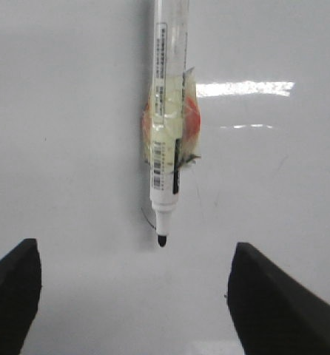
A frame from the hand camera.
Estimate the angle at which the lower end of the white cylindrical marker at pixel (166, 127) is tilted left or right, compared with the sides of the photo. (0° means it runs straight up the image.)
Left by 3°.
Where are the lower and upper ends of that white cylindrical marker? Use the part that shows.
(161, 245) and (172, 0)
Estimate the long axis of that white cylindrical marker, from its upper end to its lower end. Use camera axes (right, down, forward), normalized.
(-0.05, 0.97, 0.25)
